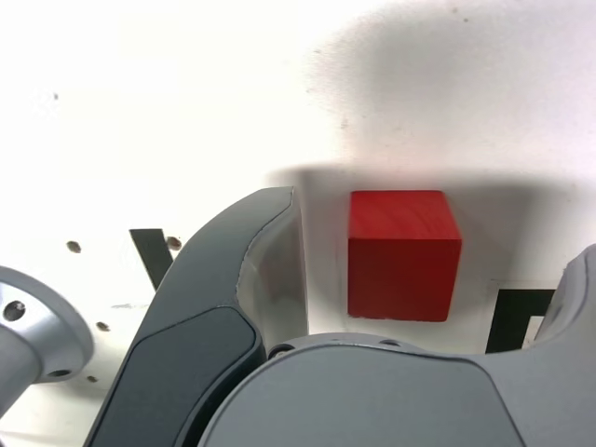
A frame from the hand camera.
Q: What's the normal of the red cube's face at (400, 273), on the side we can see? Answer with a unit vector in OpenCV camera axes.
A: (-0.12, 0.45, -0.89)
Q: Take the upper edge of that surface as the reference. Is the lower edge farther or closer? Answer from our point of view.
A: farther
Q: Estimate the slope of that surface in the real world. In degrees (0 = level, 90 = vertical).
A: 5°
